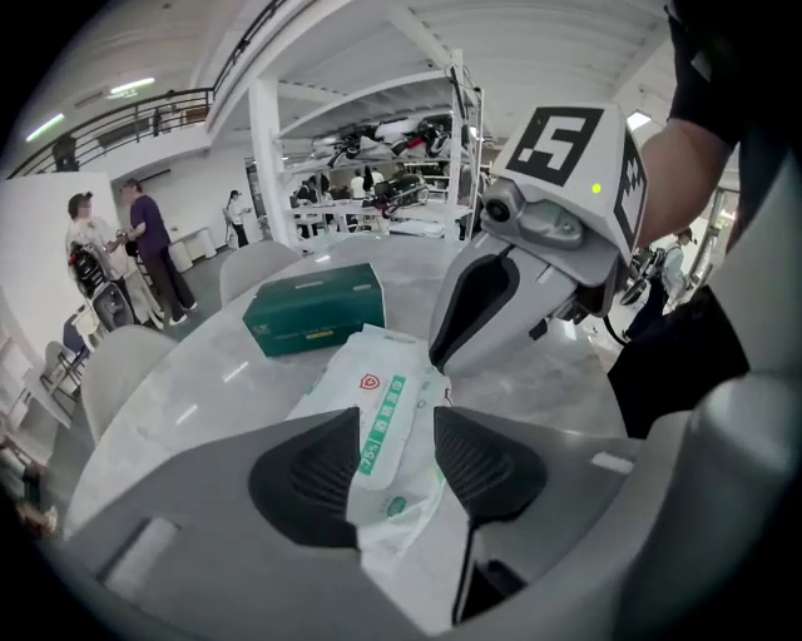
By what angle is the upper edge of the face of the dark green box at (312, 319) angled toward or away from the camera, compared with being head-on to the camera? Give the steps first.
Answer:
Normal (right, down, forward): [0.30, 0.59, -0.75]
Result: toward by 36 deg
